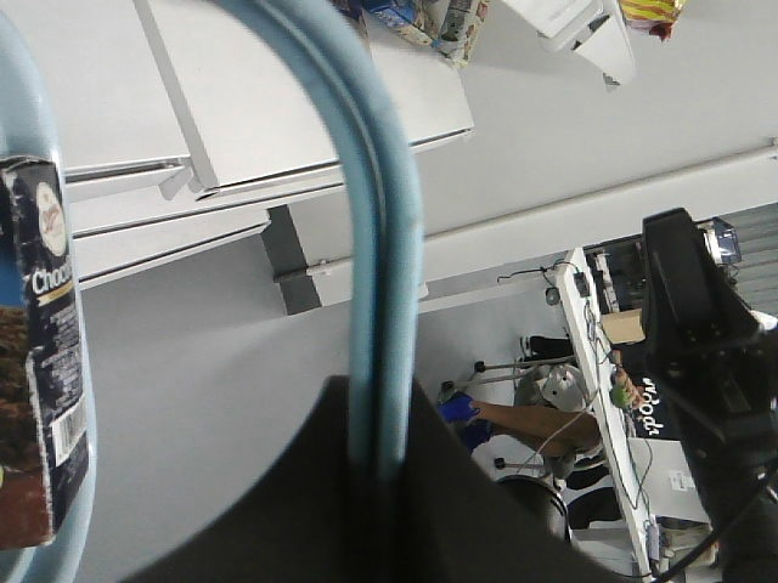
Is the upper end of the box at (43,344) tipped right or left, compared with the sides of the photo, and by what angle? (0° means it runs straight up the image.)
left by 3°
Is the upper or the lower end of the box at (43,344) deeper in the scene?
the lower end
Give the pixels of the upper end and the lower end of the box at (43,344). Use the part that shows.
(35,157) and (53,541)
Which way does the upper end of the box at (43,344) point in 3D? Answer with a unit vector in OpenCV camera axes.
(0.02, -0.99, -0.16)
